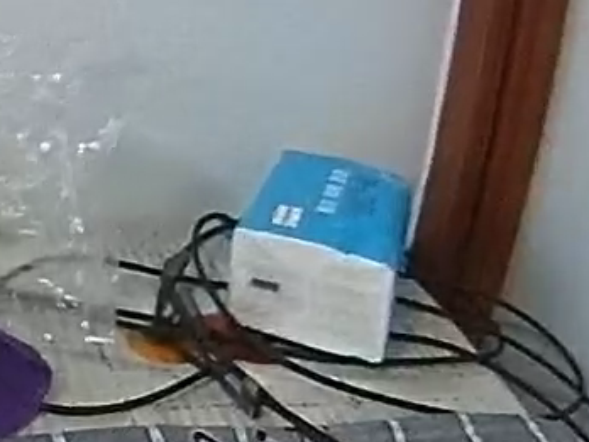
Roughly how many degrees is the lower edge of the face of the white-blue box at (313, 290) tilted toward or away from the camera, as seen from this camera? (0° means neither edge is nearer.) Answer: 21 deg away.
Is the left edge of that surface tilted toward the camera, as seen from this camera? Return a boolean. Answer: False
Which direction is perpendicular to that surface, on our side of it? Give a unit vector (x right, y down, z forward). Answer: x=-0.17, y=0.30, z=-0.94
